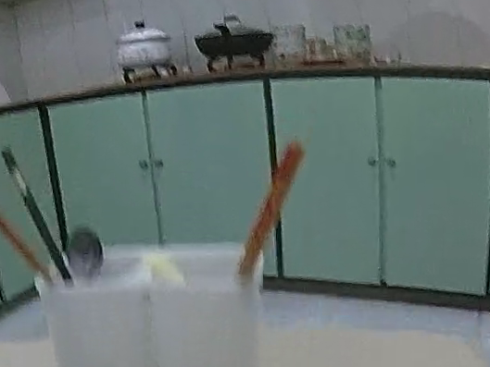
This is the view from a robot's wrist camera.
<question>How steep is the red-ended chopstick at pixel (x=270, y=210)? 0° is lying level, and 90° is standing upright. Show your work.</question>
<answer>Ends: lower (x=240, y=278); upper (x=299, y=141)
Axis, upper to lower (right, down, forward): [-0.30, 0.80, 0.52]
Up: [-0.07, -0.98, -0.18]
Result: 59 deg</answer>
